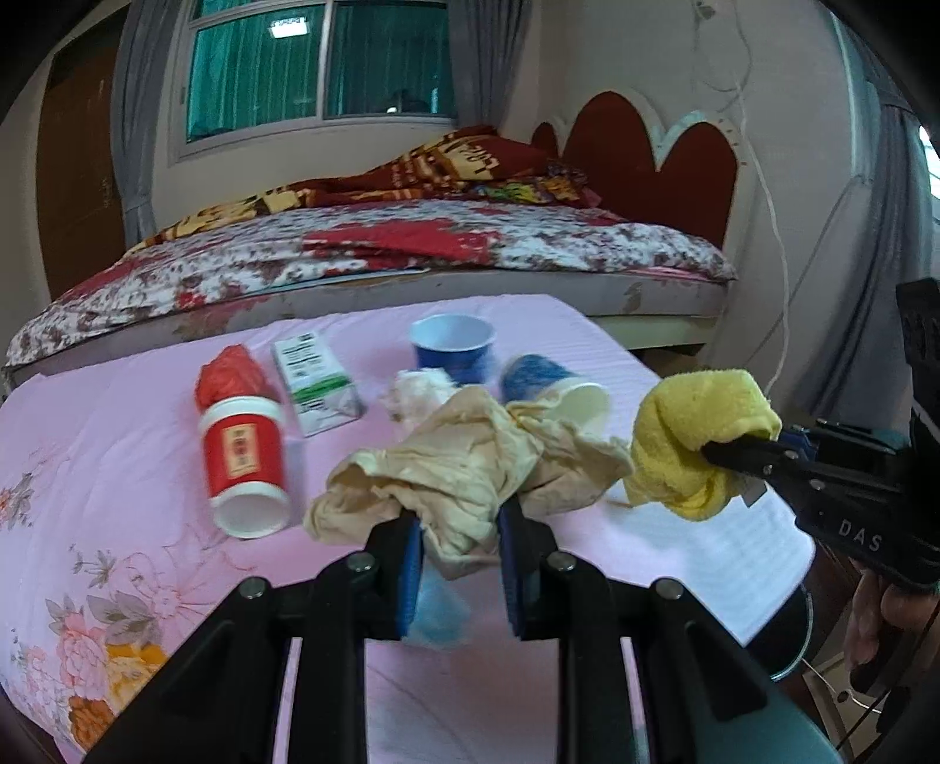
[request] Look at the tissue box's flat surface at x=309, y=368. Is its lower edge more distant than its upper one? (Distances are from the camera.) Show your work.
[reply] Normal (right, down, forward): (0.06, -0.84, -0.54)
Result: Nope.
